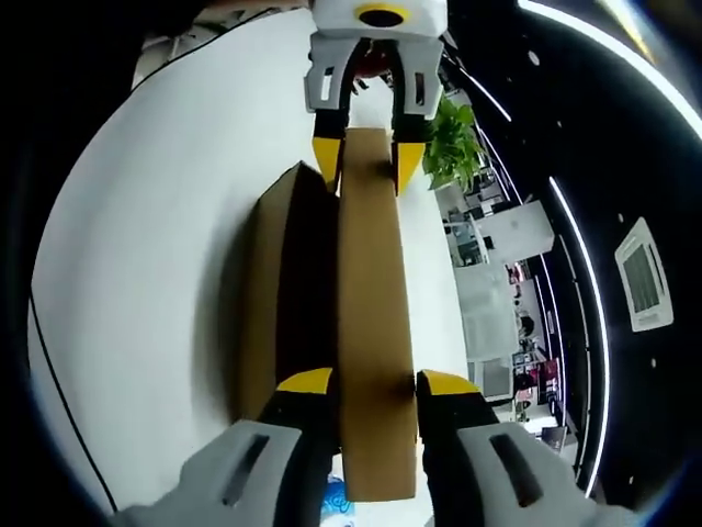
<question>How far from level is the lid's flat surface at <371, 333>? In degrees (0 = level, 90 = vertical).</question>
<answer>49°</answer>
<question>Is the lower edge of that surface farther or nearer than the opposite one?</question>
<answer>nearer</answer>
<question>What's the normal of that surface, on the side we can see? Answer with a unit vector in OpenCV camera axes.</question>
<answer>x=-0.01, y=-0.45, z=-0.89</answer>
